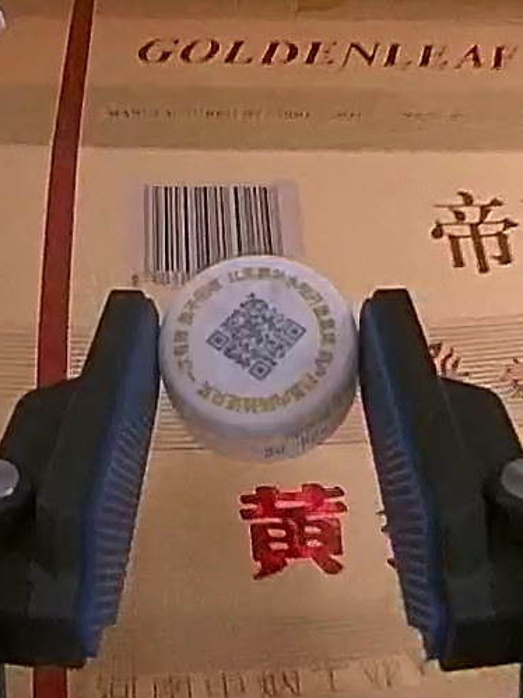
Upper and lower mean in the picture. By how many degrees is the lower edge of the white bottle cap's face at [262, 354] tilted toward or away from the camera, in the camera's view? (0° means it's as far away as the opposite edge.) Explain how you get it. Normal (right, down, forward): x=0.00, y=-0.26, z=-0.97
Result: toward the camera by 15 degrees
